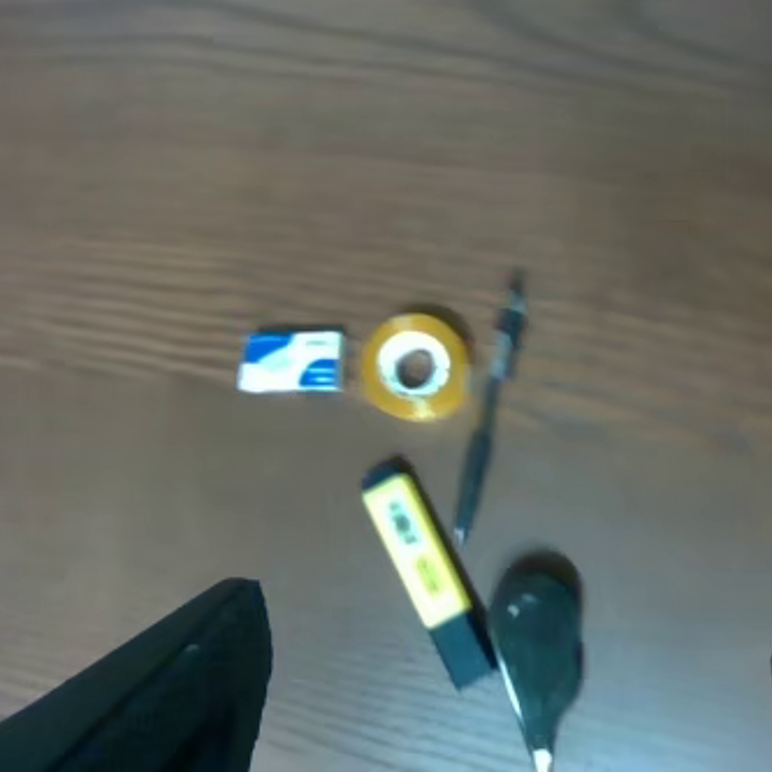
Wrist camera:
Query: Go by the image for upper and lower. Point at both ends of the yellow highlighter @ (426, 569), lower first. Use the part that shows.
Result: (481, 676) and (373, 468)
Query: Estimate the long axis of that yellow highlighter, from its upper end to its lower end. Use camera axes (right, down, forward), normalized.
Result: x=0.45, y=0.85, z=-0.26
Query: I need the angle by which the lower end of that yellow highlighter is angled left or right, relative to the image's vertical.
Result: 28 degrees right.
